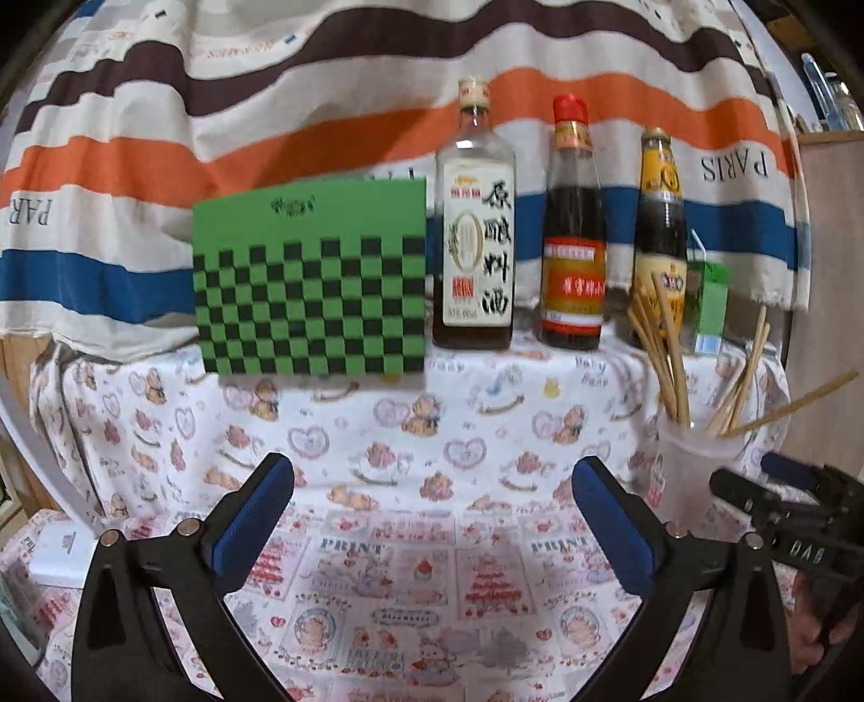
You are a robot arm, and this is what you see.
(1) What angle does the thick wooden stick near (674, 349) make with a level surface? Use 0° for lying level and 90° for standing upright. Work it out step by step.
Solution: Ends: lower (685, 428); upper (655, 272)
Axis, upper to lower (right, down, forward): (0.24, 0.97, -0.05)
Up: (0.01, -0.97, -0.22)
Result: 68 degrees.
